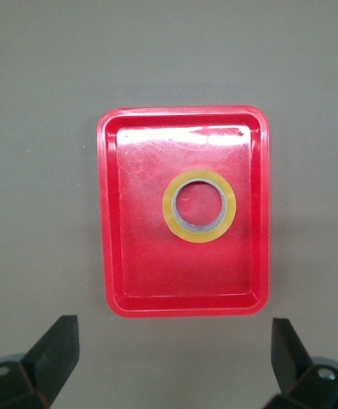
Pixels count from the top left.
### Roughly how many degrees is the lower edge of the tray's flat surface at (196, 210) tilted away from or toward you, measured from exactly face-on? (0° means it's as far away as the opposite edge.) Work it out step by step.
Normal (right, down, forward): (-0.09, 0.11, -0.99)
Result: 7° away from me

